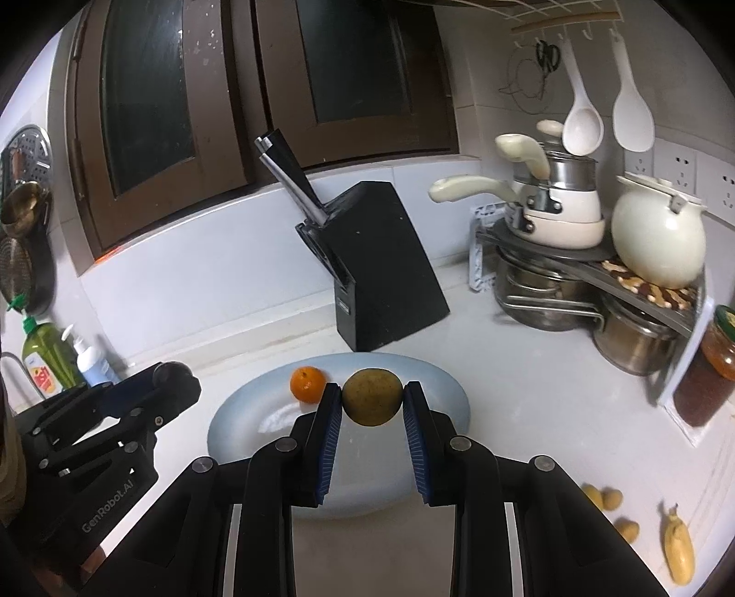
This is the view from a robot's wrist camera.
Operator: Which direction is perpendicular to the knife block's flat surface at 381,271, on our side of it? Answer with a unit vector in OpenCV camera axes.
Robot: (0.42, 0.40, -0.82)
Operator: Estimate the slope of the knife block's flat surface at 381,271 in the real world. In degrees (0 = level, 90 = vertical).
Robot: 89°.
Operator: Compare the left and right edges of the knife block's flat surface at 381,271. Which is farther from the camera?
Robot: The right edge.
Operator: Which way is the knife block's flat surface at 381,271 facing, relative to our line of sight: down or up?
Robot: Down.
